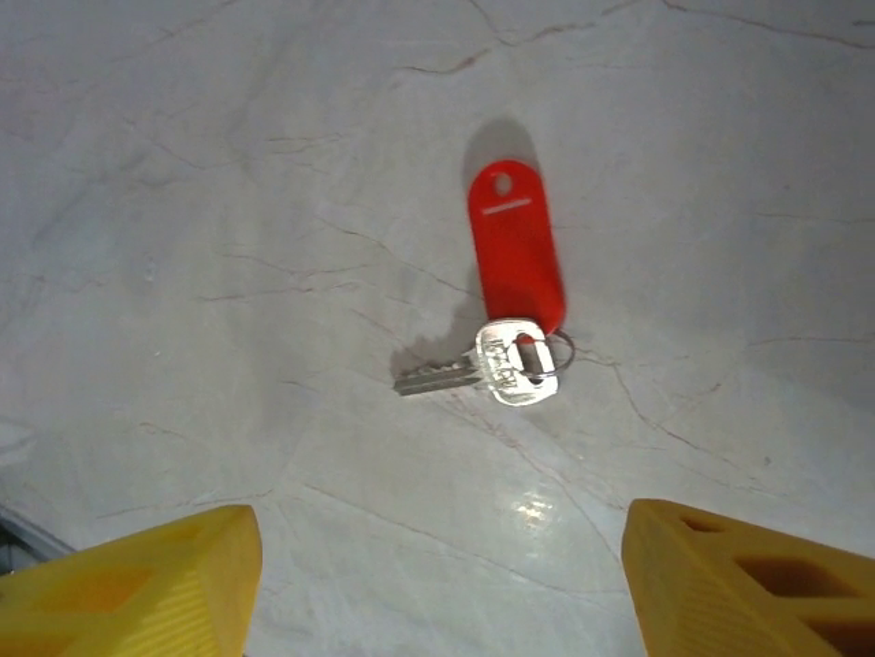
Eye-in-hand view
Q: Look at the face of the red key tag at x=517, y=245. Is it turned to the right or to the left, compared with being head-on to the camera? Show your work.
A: Normal (right, down, forward): [-0.49, 0.12, -0.86]
Result: Left
